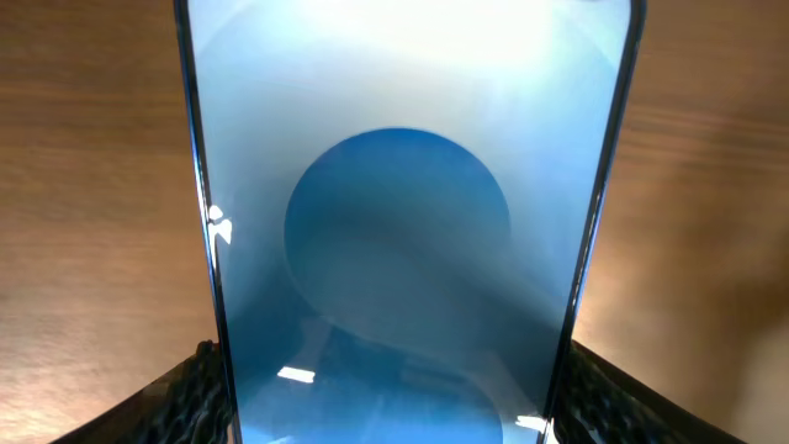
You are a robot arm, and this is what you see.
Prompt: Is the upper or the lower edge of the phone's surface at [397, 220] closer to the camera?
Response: the upper edge

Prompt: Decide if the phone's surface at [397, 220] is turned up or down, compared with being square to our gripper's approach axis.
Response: up

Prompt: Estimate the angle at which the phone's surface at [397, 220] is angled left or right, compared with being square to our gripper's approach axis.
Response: left by 1°

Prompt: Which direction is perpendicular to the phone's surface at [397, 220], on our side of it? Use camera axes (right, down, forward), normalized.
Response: x=-0.02, y=0.27, z=-0.96

